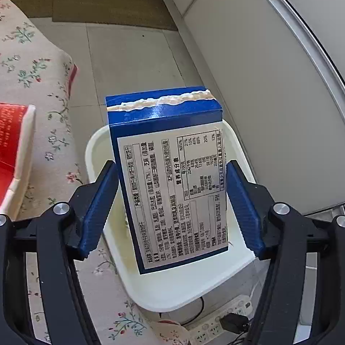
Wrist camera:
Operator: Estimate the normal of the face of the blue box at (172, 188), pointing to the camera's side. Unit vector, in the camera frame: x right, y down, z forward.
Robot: [0.27, 0.28, -0.92]
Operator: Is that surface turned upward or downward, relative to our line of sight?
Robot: Down.
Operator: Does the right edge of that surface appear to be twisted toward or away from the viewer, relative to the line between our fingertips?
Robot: Away.
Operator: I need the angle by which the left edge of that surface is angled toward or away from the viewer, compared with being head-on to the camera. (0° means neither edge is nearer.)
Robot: Toward by 17 deg.
